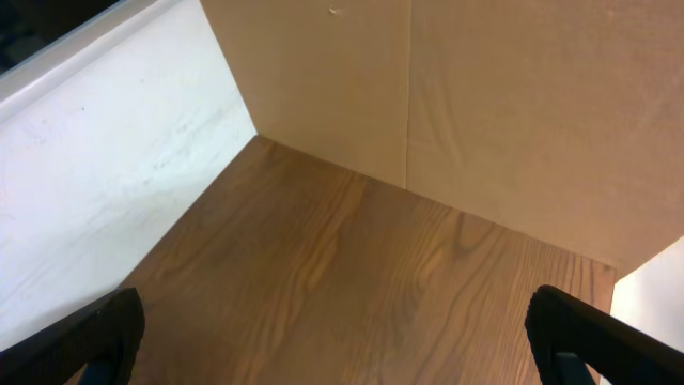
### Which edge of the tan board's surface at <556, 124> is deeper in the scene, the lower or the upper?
The lower edge

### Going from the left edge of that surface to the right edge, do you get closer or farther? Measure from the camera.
Closer

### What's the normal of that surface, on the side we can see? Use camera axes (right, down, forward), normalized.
[-0.50, 0.75, -0.44]

